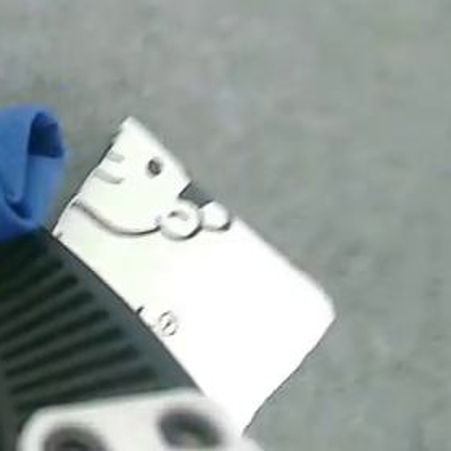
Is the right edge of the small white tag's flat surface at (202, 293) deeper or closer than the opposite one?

deeper

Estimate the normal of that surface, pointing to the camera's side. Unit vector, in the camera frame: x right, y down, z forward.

(0.64, -0.12, -0.76)

